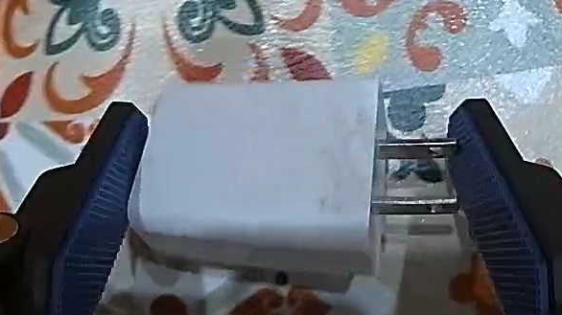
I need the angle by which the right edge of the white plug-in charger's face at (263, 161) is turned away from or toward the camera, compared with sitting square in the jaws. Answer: Toward by 9 deg
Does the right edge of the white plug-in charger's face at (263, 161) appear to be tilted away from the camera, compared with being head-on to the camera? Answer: No
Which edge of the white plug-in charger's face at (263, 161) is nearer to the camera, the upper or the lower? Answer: Lower
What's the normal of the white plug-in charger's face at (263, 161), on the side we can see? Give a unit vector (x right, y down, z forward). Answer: [-0.18, -0.28, -0.94]
